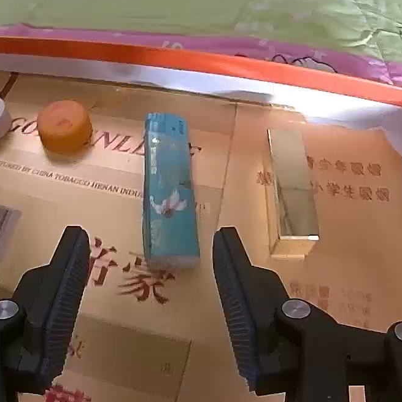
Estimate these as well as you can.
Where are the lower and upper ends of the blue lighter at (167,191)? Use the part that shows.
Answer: (170,269) and (164,112)
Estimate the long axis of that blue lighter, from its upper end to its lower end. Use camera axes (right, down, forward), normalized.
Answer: [0.08, 0.85, -0.52]
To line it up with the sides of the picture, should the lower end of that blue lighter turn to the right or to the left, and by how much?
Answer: turn it 2 deg to the left
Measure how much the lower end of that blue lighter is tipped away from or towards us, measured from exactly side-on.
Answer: 35 deg towards us
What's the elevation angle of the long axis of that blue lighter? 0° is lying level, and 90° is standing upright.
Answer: 4 deg
